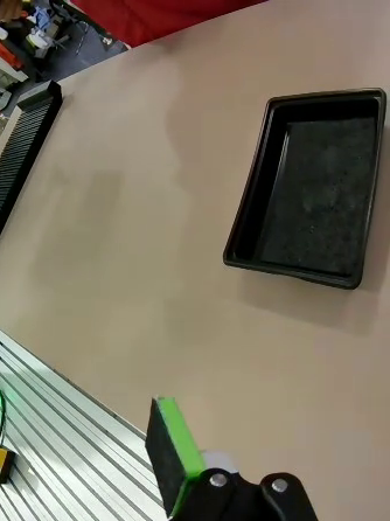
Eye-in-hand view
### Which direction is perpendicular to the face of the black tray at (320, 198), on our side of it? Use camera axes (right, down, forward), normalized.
[-0.60, -0.40, -0.69]

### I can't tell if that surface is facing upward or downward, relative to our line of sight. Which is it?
up

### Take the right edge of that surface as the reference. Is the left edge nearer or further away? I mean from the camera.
further away

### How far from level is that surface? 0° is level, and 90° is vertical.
1 deg

